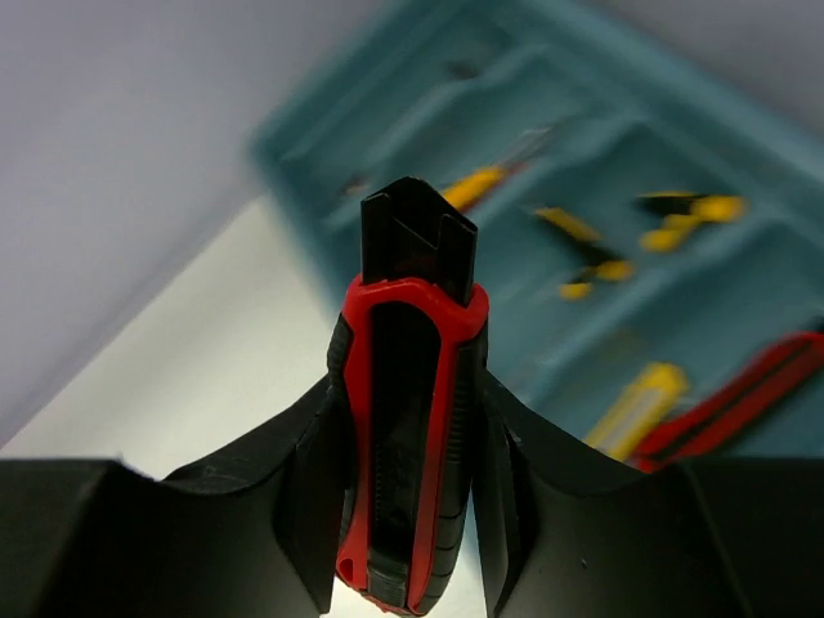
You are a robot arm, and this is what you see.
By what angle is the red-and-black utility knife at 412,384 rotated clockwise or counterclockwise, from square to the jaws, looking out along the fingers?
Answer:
3° clockwise.
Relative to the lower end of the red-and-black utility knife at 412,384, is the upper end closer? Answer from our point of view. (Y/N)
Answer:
Y
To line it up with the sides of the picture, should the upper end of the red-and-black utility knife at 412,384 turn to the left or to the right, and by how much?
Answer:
Turn it 3° to the left.
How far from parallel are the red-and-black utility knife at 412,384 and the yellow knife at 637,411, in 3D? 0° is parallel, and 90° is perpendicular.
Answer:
43°.
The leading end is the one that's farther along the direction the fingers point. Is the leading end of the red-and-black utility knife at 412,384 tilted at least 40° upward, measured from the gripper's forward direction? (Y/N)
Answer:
Y
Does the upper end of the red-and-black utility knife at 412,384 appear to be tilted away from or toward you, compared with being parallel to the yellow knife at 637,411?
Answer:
Toward me.
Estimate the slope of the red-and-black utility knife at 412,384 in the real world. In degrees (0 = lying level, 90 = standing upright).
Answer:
34°.
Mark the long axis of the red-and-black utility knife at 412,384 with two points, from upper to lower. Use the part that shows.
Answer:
421,179 and 401,613
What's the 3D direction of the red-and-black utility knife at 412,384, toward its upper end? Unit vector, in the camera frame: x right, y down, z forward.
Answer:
(0.04, -0.94, -0.35)
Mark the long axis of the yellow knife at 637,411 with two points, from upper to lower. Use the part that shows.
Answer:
677,366 and 599,454
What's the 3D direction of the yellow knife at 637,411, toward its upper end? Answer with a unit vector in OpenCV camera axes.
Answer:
(0.66, -0.75, -0.01)
